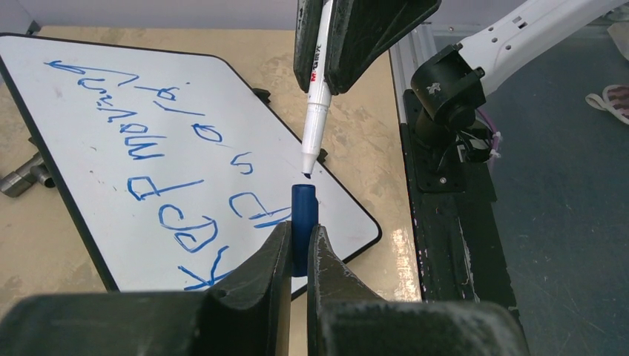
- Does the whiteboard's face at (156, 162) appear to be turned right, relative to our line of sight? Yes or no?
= yes
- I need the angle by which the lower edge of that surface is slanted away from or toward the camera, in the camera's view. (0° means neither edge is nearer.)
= 47 degrees toward
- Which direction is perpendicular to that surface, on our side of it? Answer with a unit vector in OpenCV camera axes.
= [0.44, -0.70, -0.56]
